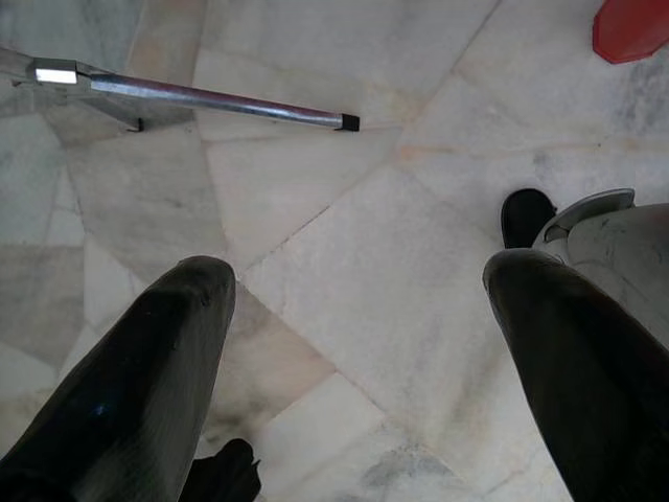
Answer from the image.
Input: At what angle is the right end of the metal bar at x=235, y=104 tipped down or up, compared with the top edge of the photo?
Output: down by 9 degrees
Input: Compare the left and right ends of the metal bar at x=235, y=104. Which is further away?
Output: right
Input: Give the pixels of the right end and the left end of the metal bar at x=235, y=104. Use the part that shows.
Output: x=359, y=123 and x=89, y=81
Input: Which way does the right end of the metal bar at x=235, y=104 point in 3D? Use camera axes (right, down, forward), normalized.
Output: [0.78, -0.07, 0.62]
